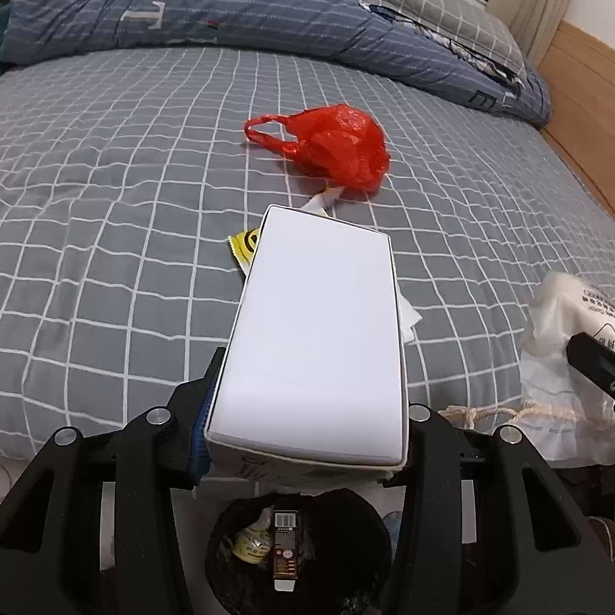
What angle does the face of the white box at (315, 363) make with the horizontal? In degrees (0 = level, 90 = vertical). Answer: 8°.
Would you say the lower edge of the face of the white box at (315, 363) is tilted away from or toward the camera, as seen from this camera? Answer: Toward the camera.
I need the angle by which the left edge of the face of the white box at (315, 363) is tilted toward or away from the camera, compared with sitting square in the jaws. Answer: 3° toward the camera.
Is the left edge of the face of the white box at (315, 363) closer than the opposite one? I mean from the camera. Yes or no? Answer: Yes.
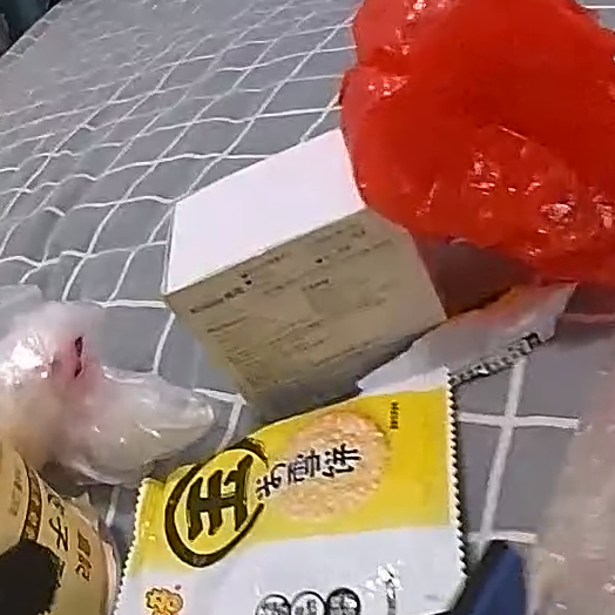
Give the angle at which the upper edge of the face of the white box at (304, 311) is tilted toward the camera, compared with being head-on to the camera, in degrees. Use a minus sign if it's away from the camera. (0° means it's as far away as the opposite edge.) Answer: 45
